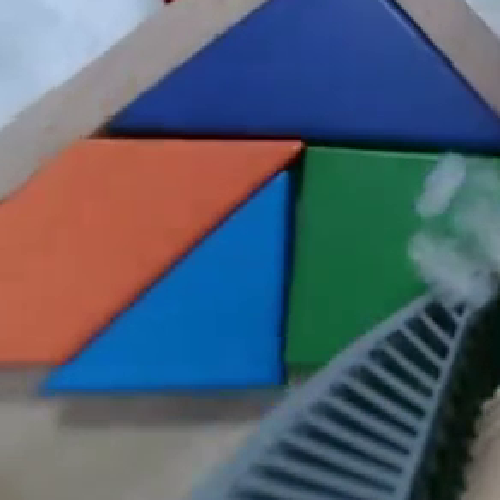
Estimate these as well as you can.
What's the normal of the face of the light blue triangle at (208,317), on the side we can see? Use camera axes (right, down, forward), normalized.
x=-0.26, y=-0.09, z=-0.96

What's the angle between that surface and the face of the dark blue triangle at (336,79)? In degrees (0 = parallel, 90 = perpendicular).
1°

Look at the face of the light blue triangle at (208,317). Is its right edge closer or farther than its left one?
closer

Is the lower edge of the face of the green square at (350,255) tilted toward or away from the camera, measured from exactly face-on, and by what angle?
4° toward the camera

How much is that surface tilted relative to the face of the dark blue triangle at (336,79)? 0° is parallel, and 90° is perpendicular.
2°

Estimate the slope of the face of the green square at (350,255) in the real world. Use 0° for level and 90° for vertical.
3°

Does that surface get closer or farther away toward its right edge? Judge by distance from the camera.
closer

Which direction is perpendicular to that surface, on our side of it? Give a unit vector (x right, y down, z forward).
x=-0.29, y=-0.08, z=-0.95

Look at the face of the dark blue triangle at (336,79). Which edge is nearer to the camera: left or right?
the right edge

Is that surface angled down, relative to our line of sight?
no

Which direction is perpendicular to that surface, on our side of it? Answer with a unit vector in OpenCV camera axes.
x=-0.26, y=-0.08, z=-0.96

